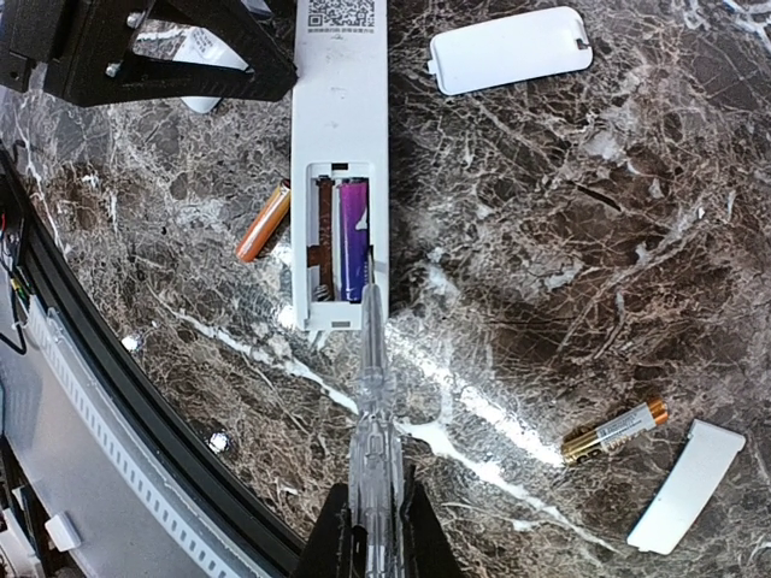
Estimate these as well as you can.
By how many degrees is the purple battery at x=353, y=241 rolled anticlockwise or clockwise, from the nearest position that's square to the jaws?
clockwise by 1°
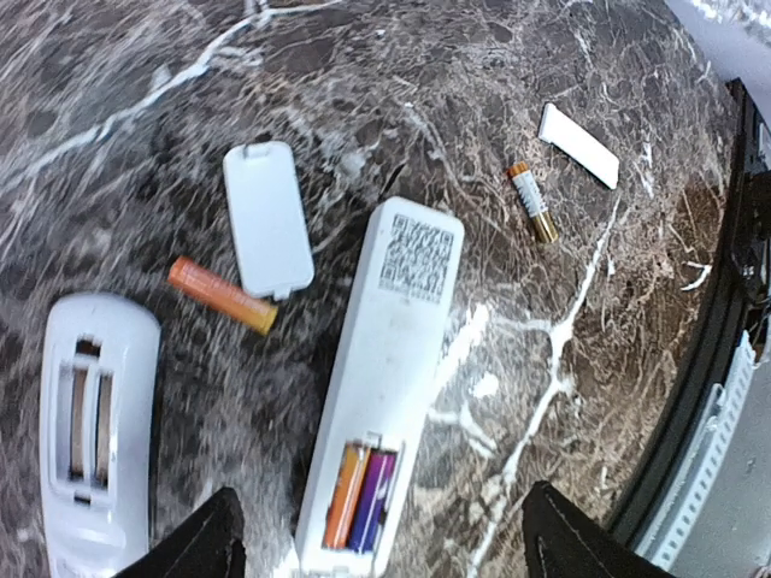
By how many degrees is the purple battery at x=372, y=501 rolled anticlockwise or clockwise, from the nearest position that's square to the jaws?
clockwise by 16°
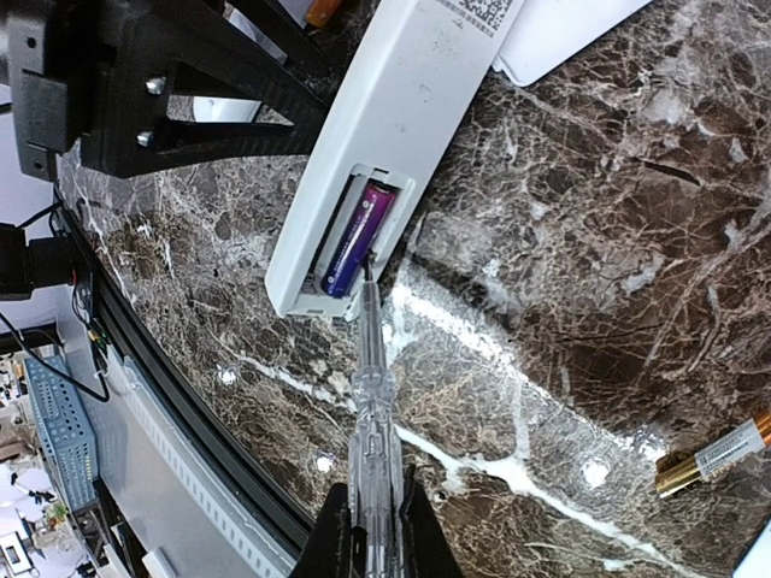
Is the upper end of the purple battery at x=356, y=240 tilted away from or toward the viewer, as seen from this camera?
toward the viewer
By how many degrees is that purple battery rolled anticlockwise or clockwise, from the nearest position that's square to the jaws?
clockwise by 25°
